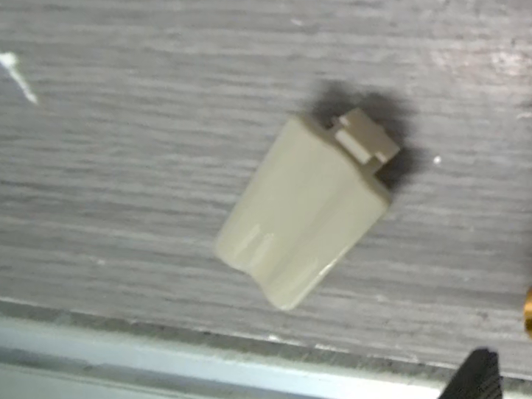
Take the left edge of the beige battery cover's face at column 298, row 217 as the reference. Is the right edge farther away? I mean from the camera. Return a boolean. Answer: false
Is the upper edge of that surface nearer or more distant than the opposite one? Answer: nearer
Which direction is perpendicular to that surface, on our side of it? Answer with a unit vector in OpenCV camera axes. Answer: [-0.67, 0.57, -0.47]
